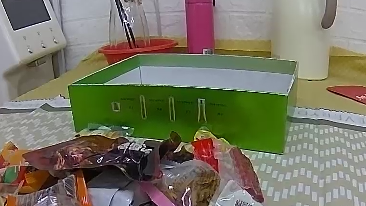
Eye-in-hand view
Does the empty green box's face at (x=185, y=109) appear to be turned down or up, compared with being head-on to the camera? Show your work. Normal (right, down, forward): [-0.34, 0.25, -0.91]
Result: down
